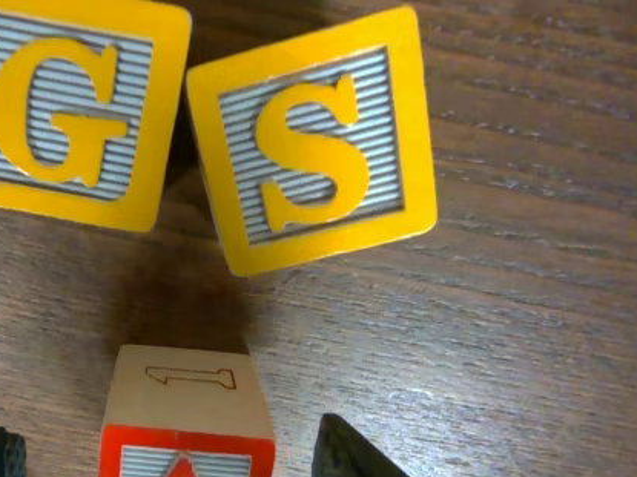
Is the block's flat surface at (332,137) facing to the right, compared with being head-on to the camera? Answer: Yes
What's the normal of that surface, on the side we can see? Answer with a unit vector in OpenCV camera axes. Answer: x=0.23, y=0.26, z=-0.94
